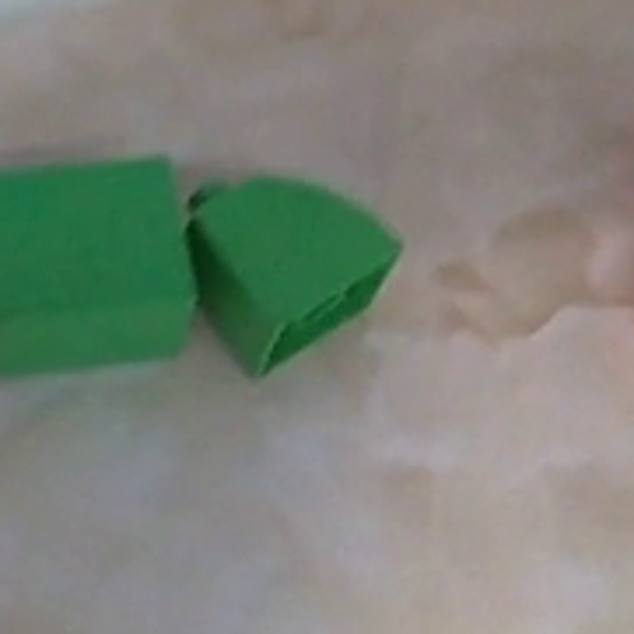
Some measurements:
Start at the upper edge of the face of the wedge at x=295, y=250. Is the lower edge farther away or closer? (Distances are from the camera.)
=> closer
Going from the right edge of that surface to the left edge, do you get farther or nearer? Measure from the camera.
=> nearer
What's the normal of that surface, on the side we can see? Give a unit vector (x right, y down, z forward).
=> (0.20, -0.38, -0.90)
